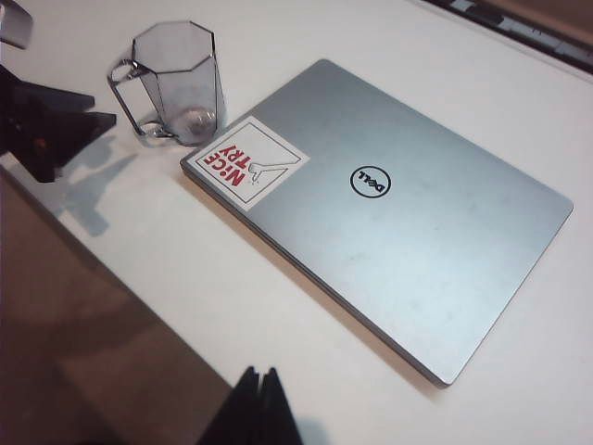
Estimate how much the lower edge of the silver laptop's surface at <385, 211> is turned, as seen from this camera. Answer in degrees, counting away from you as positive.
-33

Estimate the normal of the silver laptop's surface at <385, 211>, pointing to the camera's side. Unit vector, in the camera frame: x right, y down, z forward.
[-0.01, -0.52, -0.85]

